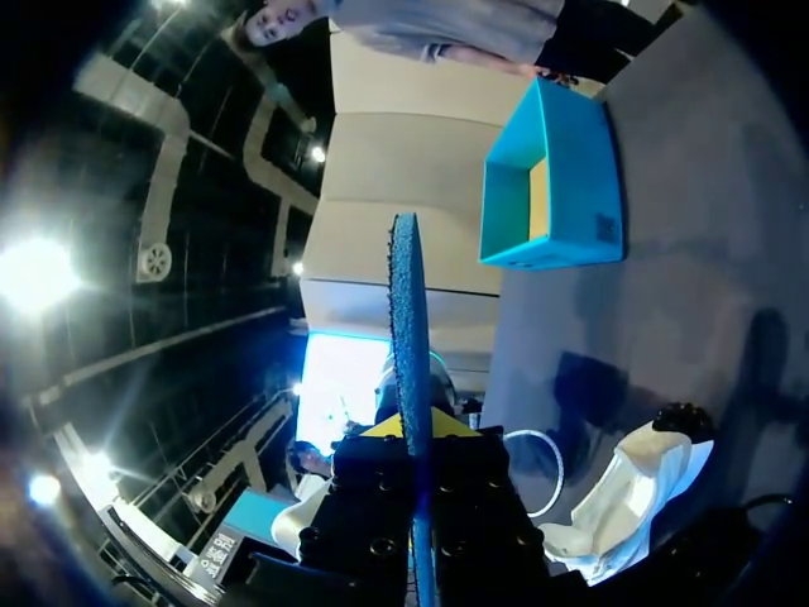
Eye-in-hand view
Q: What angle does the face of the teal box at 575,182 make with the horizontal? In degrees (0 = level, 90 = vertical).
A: 89 deg.
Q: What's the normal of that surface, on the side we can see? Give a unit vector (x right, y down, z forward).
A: [-0.01, 0.06, -1.00]
